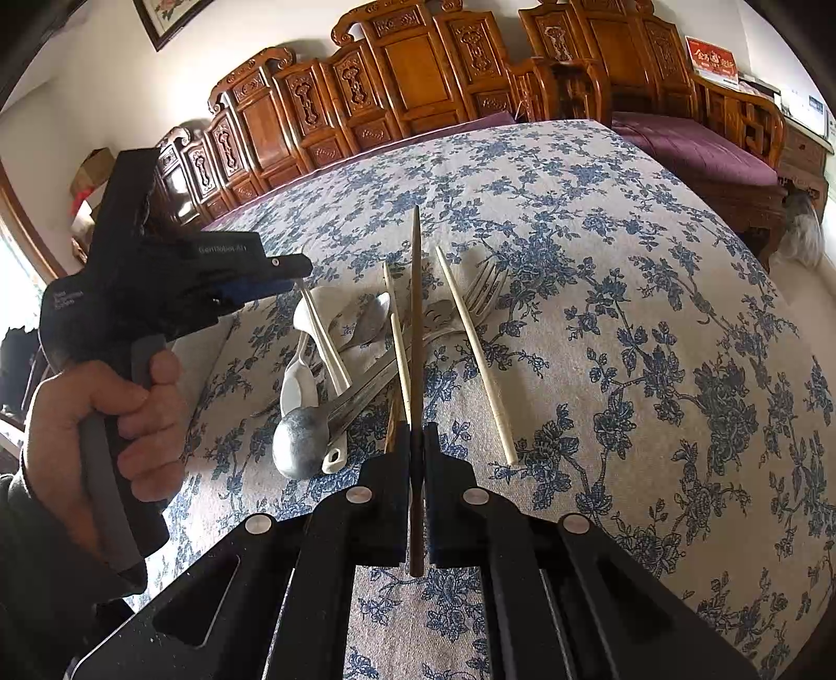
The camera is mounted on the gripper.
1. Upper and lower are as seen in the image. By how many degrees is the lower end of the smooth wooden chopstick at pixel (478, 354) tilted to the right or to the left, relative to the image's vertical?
20° right
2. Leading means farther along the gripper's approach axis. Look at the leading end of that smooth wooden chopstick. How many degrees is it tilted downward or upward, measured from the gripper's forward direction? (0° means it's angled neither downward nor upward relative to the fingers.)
36° up
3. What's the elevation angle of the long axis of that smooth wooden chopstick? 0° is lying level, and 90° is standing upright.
2°
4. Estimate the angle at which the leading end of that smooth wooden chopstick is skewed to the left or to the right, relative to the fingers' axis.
11° left
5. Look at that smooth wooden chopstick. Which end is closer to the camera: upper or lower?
Lower
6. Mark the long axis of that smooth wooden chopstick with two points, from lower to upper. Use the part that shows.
(515, 464) and (437, 246)
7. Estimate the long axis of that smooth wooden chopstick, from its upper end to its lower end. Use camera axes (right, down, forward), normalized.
(0.16, 0.74, -0.65)
